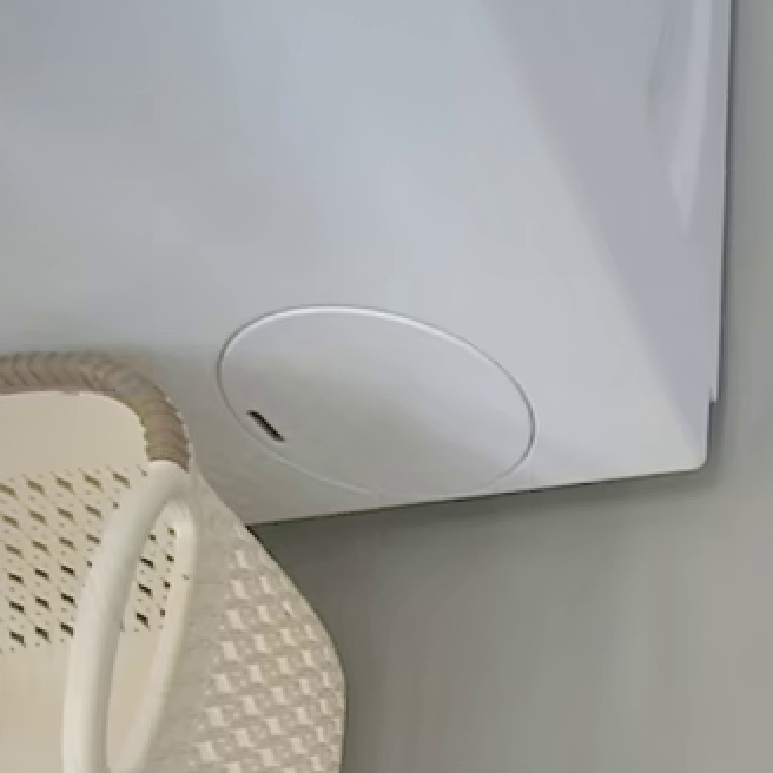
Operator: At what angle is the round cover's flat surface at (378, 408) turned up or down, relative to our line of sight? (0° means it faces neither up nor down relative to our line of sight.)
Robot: Down by 53 deg
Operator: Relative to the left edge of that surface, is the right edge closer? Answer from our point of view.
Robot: Yes
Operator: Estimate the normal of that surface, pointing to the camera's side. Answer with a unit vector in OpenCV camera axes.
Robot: [-0.16, 0.78, -0.61]
